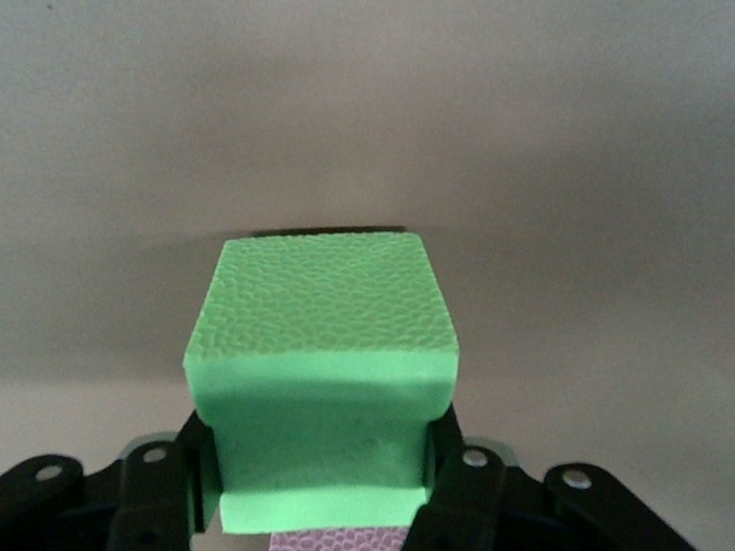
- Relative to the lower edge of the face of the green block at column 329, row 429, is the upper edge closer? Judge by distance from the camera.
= Yes.
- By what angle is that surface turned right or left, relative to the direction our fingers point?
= 4 degrees right.
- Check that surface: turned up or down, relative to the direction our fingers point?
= Down.
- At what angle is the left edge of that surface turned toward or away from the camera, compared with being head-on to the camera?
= 1 degree toward.
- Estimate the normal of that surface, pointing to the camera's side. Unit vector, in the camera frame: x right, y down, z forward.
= x=0.07, y=0.50, z=-0.87
